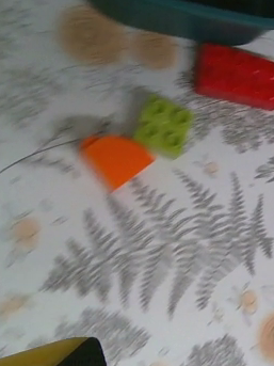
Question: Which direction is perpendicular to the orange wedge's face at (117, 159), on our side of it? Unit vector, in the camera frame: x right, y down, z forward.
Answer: x=0.19, y=-0.10, z=-0.98

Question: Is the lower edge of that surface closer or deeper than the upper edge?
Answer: Closer

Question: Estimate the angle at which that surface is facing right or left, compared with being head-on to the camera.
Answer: Right by 8 degrees

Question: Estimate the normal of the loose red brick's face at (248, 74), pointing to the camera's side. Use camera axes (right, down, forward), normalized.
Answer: x=0.16, y=0.00, z=-0.99

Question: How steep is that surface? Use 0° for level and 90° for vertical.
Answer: 5 degrees

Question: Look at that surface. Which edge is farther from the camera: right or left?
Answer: Right

